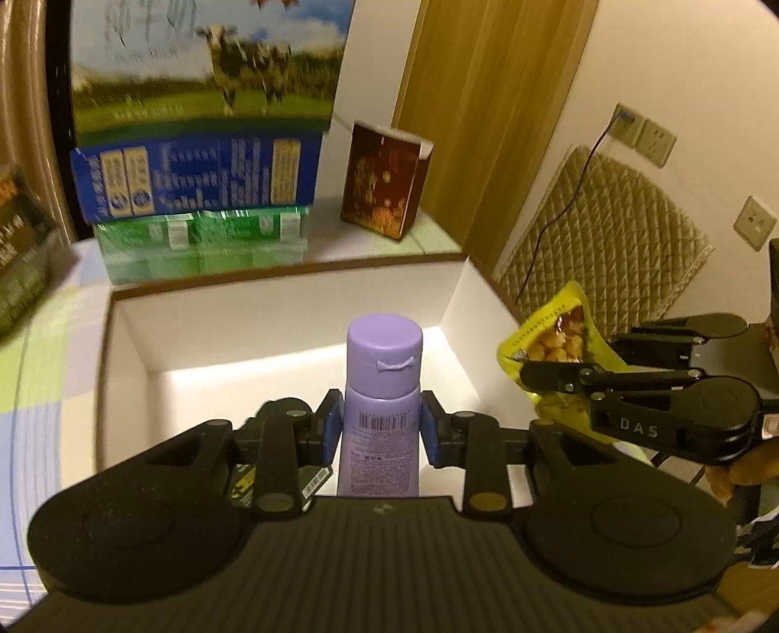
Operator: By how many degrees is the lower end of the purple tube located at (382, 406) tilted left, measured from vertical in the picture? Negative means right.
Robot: 4
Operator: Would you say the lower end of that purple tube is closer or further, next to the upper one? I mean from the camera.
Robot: Further.
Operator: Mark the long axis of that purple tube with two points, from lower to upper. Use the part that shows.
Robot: (375, 498) and (388, 314)
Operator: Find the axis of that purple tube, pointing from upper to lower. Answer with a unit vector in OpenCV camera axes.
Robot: (-0.06, 0.99, 0.15)
